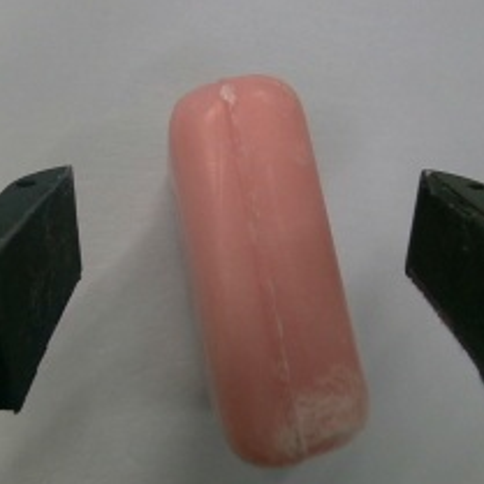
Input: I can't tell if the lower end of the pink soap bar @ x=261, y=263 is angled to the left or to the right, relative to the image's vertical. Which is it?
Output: right
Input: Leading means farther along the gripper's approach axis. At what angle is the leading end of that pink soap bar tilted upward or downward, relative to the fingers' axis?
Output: up by 63 degrees
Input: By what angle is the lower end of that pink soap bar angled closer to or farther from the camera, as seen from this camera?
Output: closer by 3 degrees
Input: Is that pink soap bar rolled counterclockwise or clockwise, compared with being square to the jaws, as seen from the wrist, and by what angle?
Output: CCW by 13 degrees
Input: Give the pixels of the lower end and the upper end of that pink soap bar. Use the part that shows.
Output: x=305, y=460 and x=221, y=81
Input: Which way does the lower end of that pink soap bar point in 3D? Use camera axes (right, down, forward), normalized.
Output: x=0.21, y=0.97, z=-0.10
